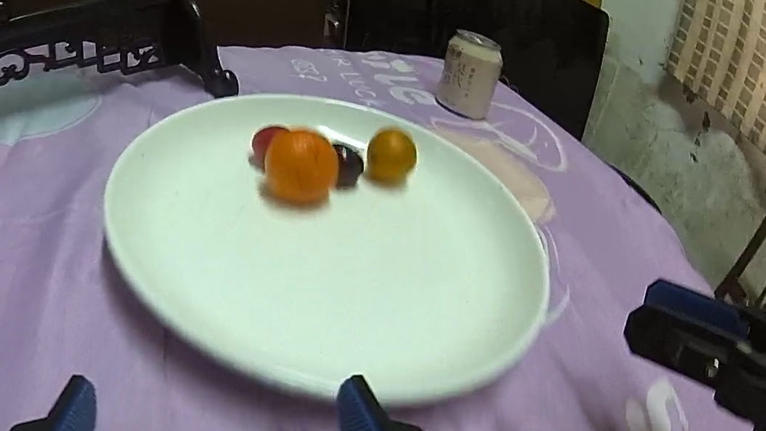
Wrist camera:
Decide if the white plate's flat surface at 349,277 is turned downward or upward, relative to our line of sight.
Upward

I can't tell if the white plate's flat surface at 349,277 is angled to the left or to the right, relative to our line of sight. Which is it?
To the right

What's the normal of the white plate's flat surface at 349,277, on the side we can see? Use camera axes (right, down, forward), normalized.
(0.27, -0.78, -0.56)

